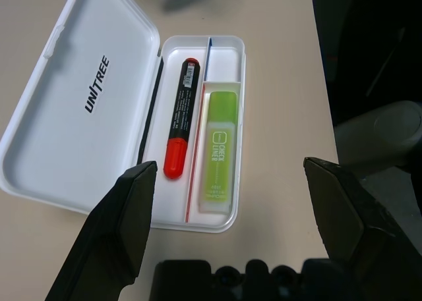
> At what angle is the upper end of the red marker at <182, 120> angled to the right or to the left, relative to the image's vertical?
right by 10°
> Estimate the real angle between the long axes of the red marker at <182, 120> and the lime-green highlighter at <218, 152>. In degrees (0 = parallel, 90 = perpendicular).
2°
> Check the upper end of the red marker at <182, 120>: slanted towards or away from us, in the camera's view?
away
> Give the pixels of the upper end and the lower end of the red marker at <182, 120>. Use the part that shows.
<192, 58> and <172, 179>
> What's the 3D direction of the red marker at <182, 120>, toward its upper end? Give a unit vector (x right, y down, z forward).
(0.10, -0.90, 0.43)
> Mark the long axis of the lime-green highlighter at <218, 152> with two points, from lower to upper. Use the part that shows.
<215, 213> and <222, 91>
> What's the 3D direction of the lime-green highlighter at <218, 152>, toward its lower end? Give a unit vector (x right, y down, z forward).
(-0.06, 0.90, -0.44)
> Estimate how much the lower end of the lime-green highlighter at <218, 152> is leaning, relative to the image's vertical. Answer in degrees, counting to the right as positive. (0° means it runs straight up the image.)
-3
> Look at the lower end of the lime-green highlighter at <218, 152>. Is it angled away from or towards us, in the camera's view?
towards
